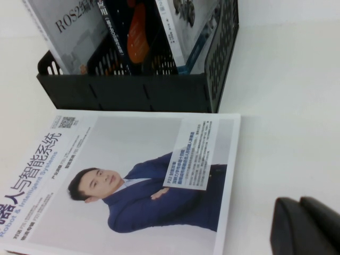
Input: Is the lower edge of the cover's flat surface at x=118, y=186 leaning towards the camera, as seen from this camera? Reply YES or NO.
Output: YES
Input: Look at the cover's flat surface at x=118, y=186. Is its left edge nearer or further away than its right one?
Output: Further away
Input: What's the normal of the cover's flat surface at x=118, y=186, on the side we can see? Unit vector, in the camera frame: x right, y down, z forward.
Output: [-0.19, -0.68, -0.70]
